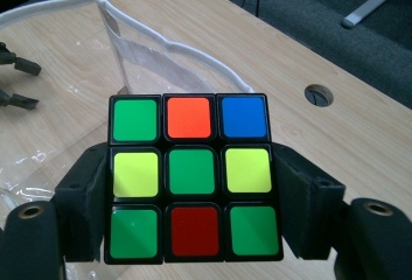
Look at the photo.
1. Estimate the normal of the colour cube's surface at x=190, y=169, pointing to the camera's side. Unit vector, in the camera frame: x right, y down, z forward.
x=0.15, y=-0.28, z=-0.95
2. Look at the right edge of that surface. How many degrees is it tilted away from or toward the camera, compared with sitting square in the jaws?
Toward the camera by 1°.
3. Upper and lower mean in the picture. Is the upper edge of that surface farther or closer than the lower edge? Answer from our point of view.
Farther.
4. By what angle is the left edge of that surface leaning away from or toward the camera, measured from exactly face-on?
Toward the camera by 5°.
